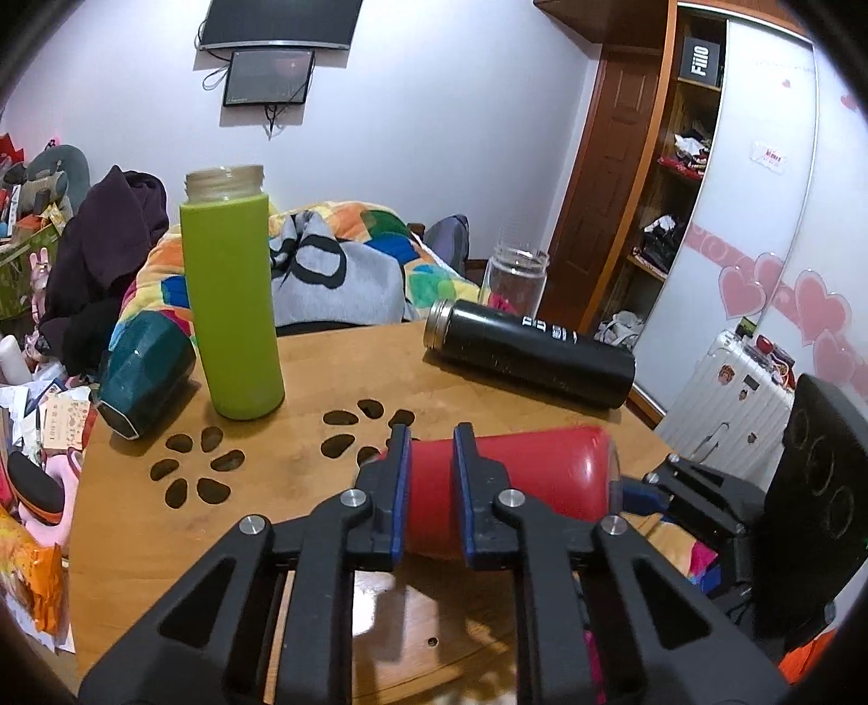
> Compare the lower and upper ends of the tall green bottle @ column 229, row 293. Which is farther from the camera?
the lower end
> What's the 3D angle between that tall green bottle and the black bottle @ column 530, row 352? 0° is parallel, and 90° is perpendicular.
88 deg
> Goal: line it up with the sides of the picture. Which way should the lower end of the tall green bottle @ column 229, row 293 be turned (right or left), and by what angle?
turn it left by 6 deg
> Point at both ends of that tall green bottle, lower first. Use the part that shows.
column 251, row 418 and column 226, row 167
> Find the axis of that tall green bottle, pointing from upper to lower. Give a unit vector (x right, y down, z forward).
x=-0.15, y=0.85, z=0.51
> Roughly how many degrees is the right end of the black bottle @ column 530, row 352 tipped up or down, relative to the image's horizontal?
down by 18 deg
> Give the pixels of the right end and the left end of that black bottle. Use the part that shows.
column 631, row 387 and column 427, row 319
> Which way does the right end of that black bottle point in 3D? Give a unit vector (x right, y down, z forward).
x=0.94, y=0.31, z=-0.15
